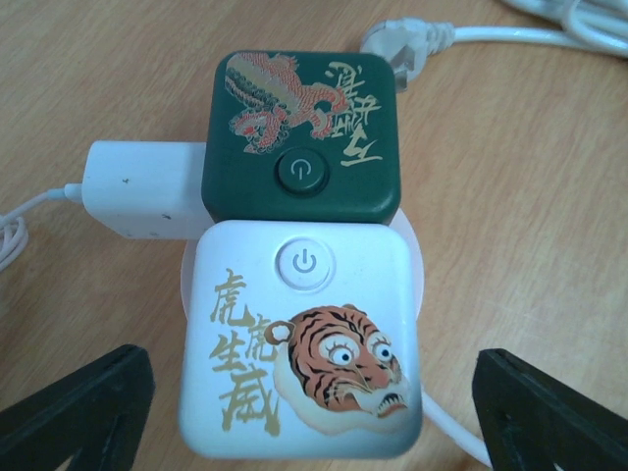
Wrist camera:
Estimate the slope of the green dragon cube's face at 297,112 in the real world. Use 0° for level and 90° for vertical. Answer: 1 degree
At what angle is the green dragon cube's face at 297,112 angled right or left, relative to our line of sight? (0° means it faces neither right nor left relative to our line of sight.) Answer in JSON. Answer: {"direction": "left", "degrees": 2}
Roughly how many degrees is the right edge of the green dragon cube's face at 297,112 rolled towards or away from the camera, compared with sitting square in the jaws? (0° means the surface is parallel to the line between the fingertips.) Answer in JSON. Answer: {"direction": "none", "degrees": 0}
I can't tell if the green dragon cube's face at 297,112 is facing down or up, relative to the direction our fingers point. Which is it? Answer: up
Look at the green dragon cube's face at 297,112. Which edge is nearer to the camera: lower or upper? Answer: lower
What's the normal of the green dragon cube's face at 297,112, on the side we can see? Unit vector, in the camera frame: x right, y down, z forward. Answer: [0.00, -0.28, -0.96]
